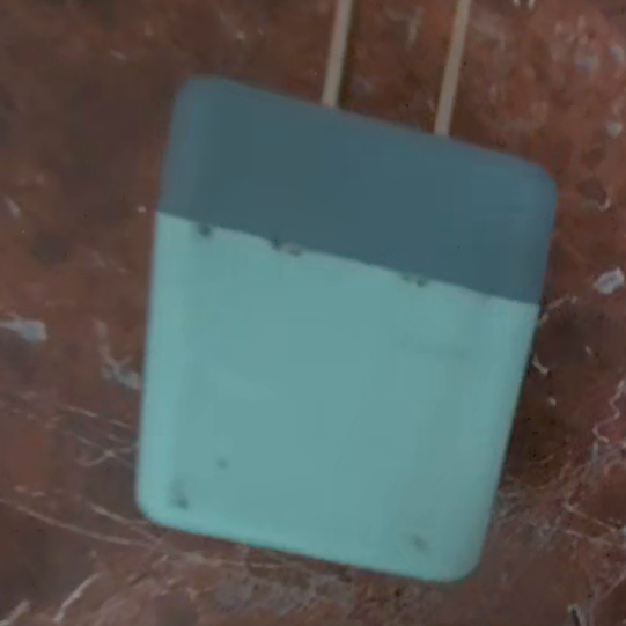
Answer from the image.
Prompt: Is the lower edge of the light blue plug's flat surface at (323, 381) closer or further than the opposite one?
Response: further

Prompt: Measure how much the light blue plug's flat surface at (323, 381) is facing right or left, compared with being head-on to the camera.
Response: left by 13 degrees

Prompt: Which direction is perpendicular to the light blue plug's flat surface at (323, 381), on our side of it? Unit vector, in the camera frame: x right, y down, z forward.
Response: x=-0.23, y=0.07, z=-0.97

